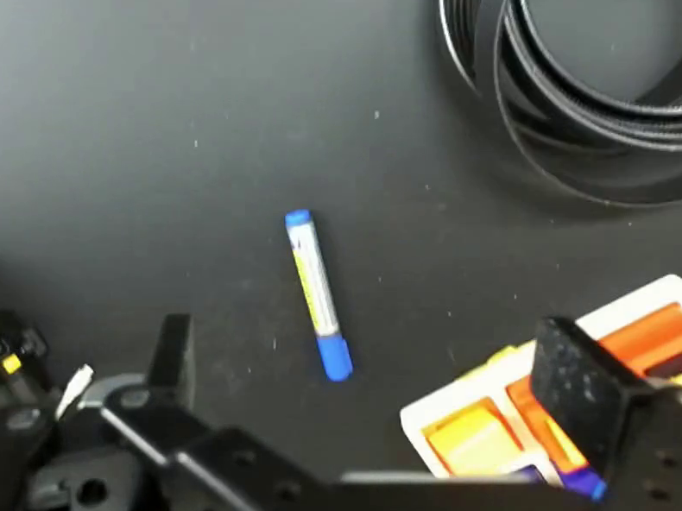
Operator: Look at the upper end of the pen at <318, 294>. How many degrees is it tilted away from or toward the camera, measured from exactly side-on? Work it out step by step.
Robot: Ends: upper <296, 210>; lower <340, 380>
Axis, lower to upper (right, down, forward): (-0.21, -0.90, -0.38)
Result: toward by 26 deg
